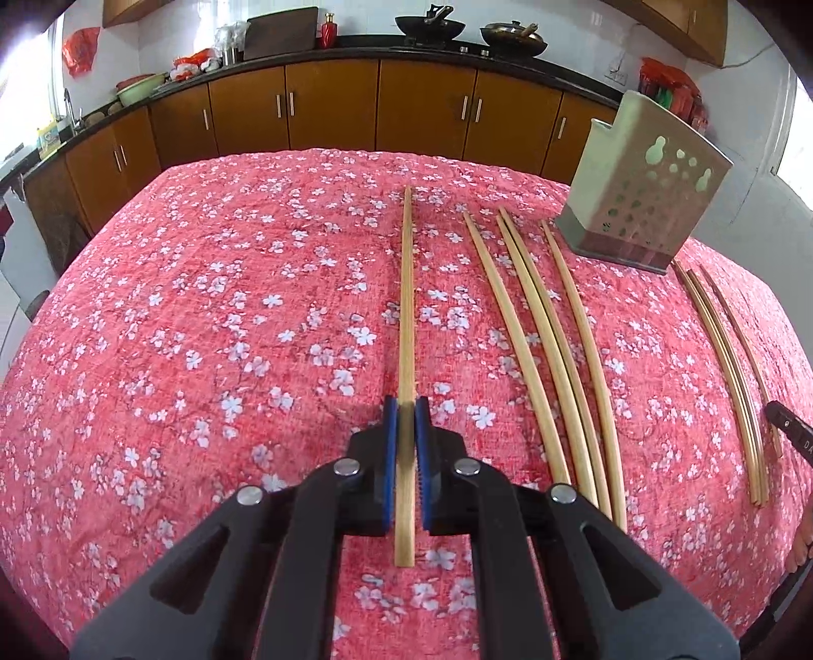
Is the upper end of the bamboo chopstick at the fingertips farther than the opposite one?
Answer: Yes.
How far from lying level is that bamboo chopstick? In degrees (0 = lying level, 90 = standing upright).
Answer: 1°.
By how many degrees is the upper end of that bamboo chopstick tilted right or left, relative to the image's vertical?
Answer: 0°.
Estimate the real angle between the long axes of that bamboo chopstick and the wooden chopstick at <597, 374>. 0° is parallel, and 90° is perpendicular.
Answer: 6°.
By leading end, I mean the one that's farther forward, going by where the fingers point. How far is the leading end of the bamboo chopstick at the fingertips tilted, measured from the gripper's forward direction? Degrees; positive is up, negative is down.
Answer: 36
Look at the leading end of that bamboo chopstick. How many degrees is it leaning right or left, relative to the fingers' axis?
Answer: Right by 1°.
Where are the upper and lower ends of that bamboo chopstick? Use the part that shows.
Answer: <407, 186> and <405, 566>
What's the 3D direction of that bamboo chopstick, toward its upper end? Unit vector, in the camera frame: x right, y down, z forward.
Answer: [0.00, -0.77, 0.63]
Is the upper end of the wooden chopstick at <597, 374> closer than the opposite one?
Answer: No.
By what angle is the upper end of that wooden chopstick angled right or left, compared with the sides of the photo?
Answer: Left by 14°.
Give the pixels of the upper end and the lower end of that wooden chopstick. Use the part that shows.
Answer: <543, 221> and <620, 533>
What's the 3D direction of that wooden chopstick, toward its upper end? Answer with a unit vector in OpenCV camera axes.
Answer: [0.10, -0.77, 0.63]
